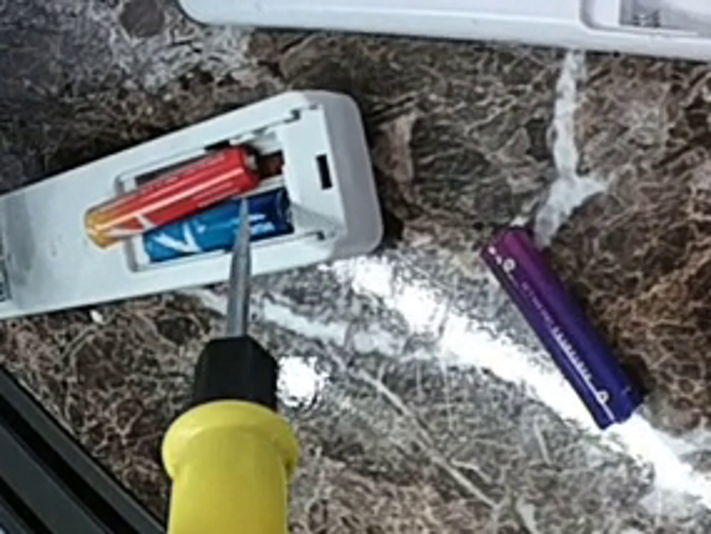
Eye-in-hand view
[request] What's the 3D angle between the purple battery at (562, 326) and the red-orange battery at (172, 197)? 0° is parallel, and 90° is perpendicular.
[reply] 71 degrees
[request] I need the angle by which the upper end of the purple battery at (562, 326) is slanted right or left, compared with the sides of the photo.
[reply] 35 degrees left
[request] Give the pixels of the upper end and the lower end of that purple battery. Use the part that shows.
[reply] (497, 236) and (626, 418)
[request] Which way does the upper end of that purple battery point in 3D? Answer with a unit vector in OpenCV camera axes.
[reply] (-0.55, -0.80, 0.23)
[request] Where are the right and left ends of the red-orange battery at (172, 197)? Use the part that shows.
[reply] (257, 159) and (87, 234)
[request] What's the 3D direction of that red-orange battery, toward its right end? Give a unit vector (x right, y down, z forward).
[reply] (0.87, -0.31, -0.38)
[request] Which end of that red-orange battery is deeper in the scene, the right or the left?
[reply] Left
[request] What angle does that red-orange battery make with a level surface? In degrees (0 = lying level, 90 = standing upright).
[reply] 9 degrees
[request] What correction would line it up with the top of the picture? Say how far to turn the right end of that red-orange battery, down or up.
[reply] Turn it 24 degrees down
